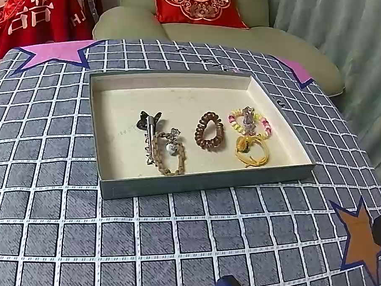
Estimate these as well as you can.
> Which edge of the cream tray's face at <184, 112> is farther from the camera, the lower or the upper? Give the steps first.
Normal (right, down, forward): (0.21, -0.70, -0.68)
Result: upper
